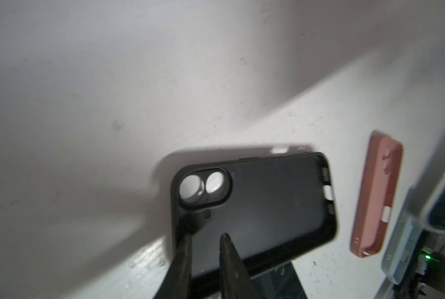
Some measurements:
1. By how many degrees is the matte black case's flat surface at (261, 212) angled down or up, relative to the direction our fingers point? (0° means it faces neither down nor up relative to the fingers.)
Up by 22°.
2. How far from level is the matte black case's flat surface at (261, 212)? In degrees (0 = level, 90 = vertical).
4°.
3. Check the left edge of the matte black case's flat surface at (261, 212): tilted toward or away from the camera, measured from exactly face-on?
Toward.
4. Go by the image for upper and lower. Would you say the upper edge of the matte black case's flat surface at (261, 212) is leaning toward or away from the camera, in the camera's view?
Toward.
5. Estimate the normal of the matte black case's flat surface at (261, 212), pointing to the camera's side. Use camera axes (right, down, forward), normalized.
(0.49, 0.09, -0.87)
